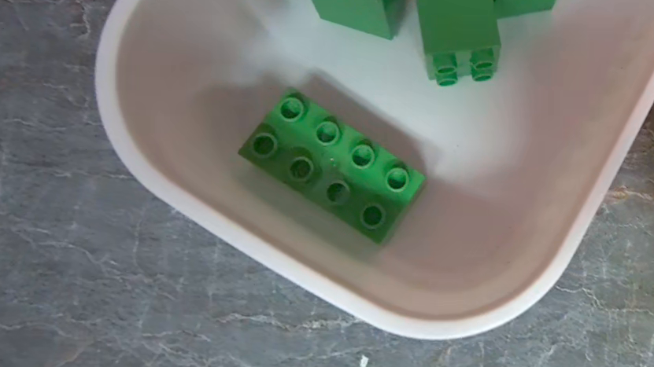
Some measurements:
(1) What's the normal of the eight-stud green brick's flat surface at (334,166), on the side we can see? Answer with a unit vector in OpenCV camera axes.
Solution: x=-0.19, y=-0.15, z=-0.97
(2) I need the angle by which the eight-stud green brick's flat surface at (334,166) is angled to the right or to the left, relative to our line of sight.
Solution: to the left by 10°
